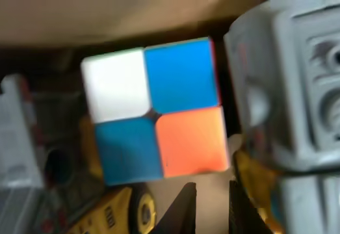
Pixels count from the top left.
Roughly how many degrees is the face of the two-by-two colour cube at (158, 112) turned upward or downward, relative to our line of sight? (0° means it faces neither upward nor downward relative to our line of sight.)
down by 4 degrees
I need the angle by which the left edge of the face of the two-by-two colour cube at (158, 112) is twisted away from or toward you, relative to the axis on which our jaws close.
away by 3 degrees
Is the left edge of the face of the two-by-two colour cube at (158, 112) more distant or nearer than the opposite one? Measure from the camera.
more distant
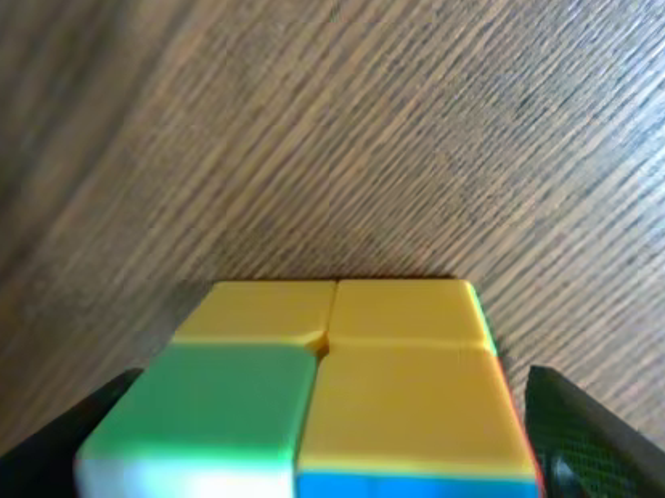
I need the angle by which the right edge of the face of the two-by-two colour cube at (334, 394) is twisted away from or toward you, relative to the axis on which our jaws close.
toward by 3 degrees
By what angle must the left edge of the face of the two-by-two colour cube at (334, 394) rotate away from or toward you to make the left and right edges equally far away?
turn it toward me by 4 degrees
